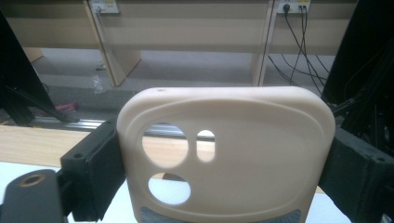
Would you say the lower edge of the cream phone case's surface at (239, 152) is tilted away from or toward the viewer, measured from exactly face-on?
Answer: Away from the viewer
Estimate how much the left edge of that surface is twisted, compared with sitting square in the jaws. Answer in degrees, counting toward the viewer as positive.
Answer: -4
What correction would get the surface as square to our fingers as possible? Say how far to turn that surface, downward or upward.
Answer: Turn it 2° upward
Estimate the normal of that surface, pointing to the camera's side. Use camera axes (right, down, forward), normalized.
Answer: (-0.06, 0.33, -0.94)
